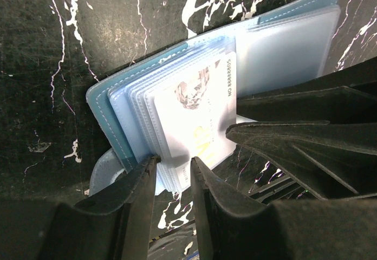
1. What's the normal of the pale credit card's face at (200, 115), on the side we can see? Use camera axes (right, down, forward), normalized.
x=0.60, y=0.48, z=-0.63
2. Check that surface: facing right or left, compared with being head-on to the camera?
Right
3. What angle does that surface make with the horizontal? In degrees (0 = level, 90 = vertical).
5 deg
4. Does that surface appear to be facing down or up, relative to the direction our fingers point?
Up
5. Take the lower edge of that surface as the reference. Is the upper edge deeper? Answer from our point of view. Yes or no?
No
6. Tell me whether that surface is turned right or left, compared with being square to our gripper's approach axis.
Right
